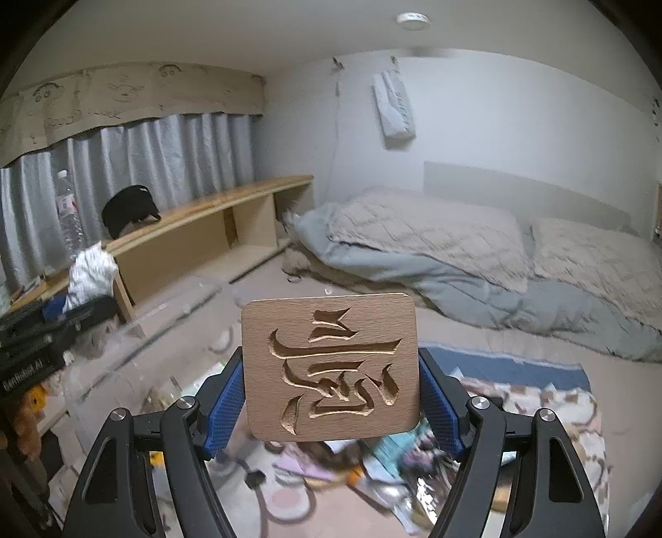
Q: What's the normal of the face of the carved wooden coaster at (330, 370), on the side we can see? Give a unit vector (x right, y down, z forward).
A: (0.03, -0.26, -0.96)
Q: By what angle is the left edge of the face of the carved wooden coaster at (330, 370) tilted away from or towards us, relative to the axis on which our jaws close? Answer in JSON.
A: {"direction": "towards", "degrees": 2}
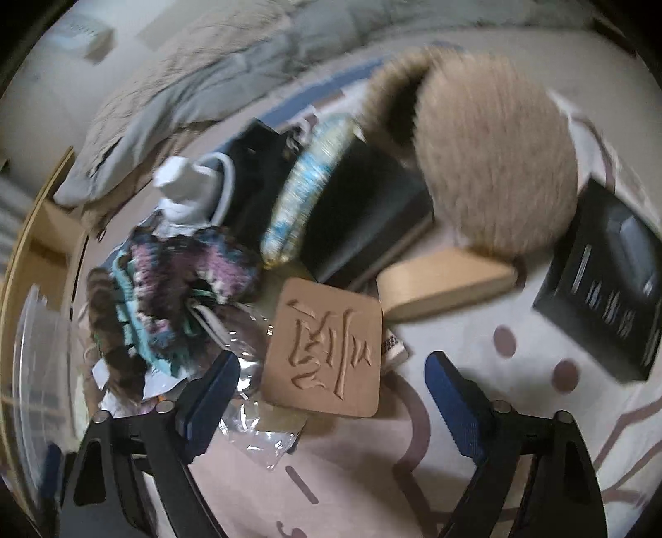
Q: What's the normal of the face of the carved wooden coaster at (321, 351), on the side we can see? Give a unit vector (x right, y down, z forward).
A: (0.24, -0.47, -0.85)
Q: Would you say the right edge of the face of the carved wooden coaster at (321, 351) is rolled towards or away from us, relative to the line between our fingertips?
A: Away
